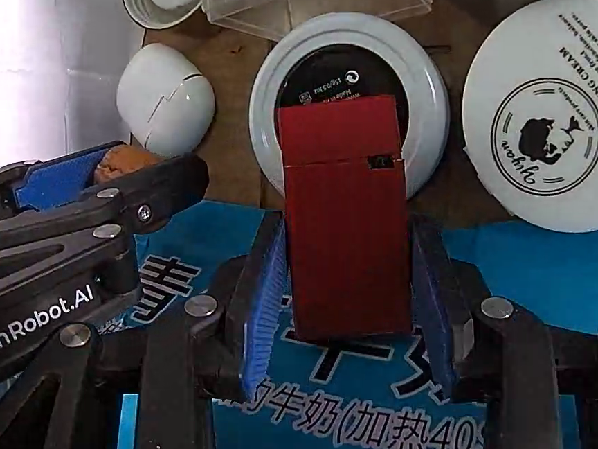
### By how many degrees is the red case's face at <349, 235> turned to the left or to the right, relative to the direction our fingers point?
0°

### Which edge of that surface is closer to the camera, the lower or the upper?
upper

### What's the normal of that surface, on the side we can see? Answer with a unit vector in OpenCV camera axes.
(-0.11, 0.22, -0.97)

